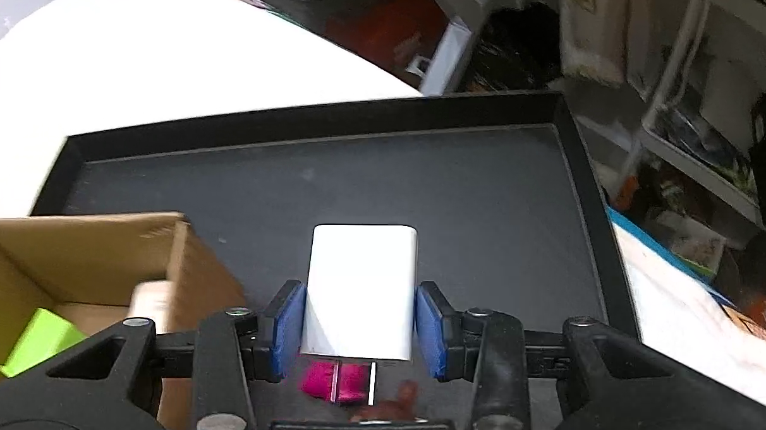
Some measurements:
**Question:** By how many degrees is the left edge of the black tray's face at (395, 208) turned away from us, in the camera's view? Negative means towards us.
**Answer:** 4

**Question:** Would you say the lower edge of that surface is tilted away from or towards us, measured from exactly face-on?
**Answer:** towards

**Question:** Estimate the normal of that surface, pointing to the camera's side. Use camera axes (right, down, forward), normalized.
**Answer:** (-0.08, -0.53, -0.85)

